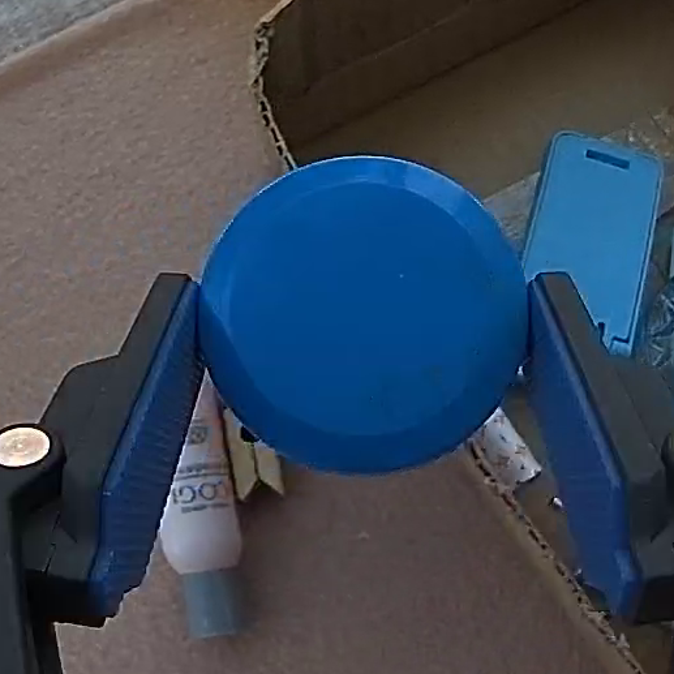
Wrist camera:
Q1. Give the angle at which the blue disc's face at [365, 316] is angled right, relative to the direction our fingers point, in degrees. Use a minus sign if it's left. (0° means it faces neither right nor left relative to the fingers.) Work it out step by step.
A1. Normal (right, down, forward): x=-0.05, y=-0.02, z=-1.00
Fingers: x=0.02, y=-0.55, z=0.83
Result: -2

